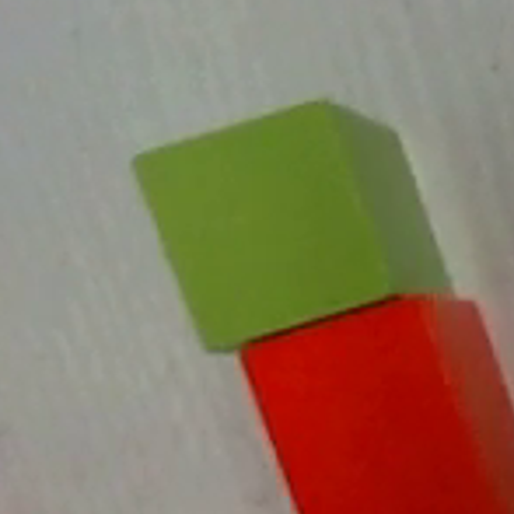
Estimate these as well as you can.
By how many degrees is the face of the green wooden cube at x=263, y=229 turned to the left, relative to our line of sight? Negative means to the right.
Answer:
23
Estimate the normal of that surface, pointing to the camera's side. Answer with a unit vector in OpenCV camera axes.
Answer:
[-0.40, -0.06, -0.92]
